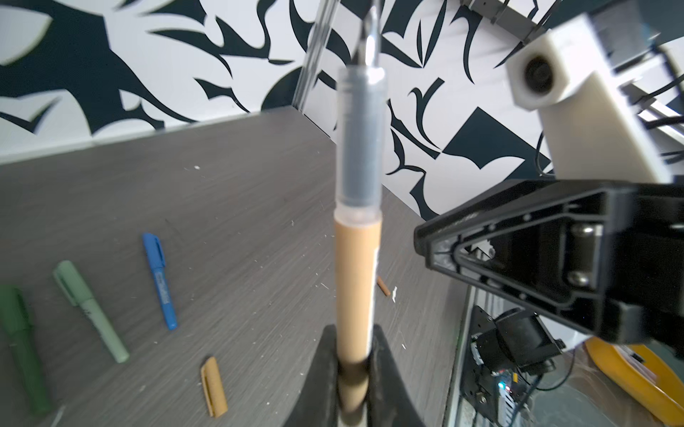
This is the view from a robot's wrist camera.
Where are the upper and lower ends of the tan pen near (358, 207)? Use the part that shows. (367, 0) and (350, 417)
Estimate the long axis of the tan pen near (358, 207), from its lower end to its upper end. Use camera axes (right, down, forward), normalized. (0.01, -0.91, -0.42)
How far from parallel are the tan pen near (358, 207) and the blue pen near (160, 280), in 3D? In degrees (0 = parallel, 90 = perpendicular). 58°
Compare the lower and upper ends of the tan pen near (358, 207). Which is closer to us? the upper end
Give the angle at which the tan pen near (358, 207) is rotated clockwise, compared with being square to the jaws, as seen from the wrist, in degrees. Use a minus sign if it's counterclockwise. 2
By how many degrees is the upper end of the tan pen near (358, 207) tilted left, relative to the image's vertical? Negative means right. -2
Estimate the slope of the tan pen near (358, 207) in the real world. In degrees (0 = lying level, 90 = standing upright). 59°
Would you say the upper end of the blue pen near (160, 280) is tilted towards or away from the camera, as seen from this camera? away from the camera
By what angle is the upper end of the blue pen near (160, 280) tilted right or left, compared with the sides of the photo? 13° left
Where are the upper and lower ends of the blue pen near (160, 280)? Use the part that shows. (149, 232) and (171, 330)
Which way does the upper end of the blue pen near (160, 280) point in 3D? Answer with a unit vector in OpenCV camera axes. (-0.51, -0.76, 0.39)
